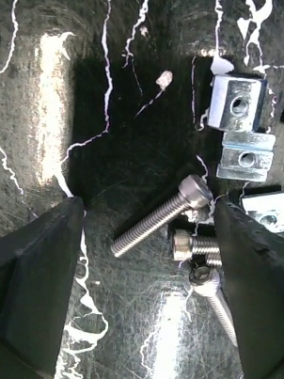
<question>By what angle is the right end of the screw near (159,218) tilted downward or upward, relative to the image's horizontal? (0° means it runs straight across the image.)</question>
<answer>Up by 36°.</answer>
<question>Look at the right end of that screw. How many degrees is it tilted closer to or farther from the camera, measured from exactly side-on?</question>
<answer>Closer by 26°.</answer>
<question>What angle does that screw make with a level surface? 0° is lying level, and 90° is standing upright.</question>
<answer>7°.</answer>
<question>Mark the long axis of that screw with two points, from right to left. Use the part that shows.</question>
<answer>(205,184) and (112,252)</answer>
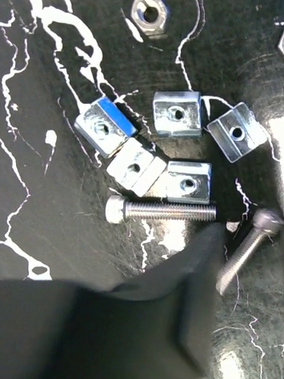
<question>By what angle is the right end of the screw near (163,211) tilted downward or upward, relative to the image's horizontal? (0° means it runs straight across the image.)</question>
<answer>Down by 2°.</answer>
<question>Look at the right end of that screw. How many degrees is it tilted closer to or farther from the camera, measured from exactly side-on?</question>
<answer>Closer by 16°.</answer>
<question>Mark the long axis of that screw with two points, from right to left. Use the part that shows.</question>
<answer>(215,213) and (105,209)</answer>
